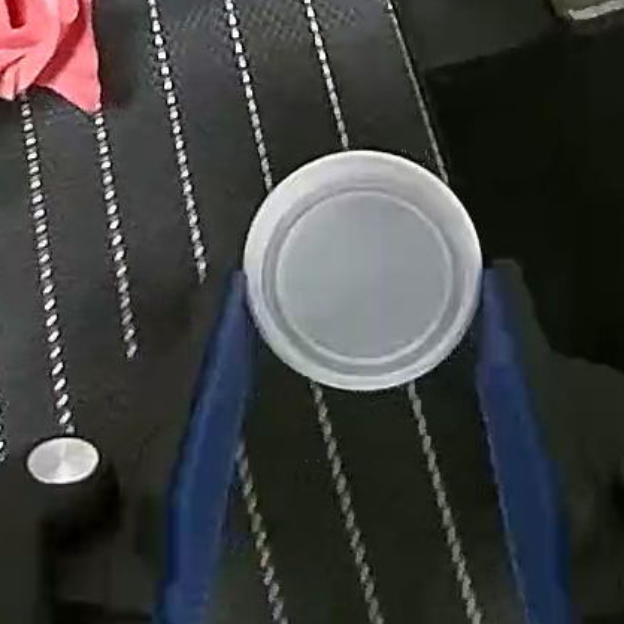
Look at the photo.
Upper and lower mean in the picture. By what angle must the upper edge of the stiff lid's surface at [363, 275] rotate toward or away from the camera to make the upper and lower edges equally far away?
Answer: 0°
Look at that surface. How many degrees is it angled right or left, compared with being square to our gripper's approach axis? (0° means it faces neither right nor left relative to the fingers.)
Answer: Left by 8°
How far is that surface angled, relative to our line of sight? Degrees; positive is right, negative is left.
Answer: -6
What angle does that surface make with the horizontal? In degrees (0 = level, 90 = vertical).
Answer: 15°
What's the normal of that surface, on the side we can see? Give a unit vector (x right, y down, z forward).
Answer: (-0.16, 0.05, -0.99)
